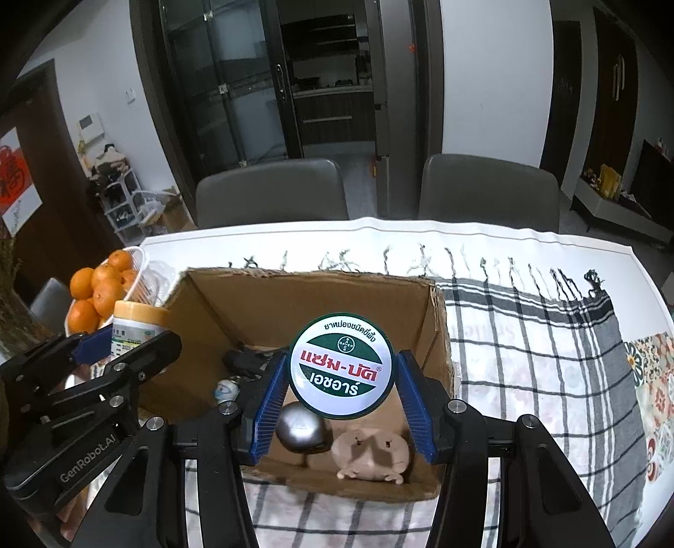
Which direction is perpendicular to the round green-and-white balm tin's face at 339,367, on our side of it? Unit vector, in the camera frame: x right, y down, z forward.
x=-0.07, y=-0.46, z=-0.89
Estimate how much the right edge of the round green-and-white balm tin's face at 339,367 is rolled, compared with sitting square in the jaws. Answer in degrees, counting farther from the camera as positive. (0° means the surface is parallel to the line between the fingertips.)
-3
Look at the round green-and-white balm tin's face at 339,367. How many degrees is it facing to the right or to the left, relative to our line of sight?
3° to the left
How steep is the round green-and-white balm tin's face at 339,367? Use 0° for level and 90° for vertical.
18°
